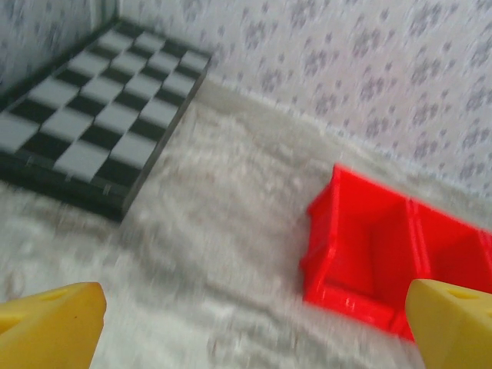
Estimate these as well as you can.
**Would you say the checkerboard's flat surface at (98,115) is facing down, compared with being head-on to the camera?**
nope

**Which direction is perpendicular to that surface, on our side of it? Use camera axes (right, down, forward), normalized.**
x=0.32, y=-0.59, z=-0.74

